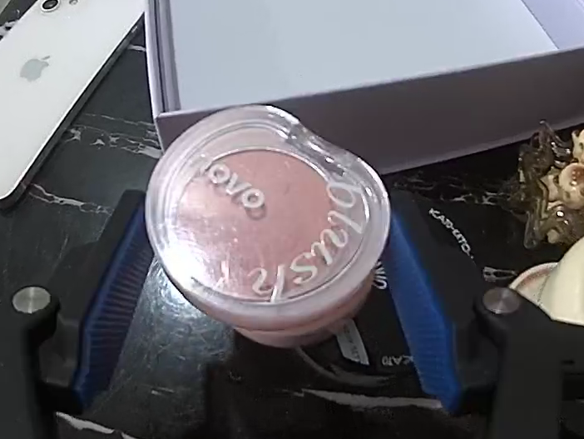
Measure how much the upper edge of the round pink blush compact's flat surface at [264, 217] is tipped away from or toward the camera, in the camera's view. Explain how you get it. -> Normal (right, down, forward): x=0.06, y=-0.43, z=-0.90
Result: away from the camera by 25°
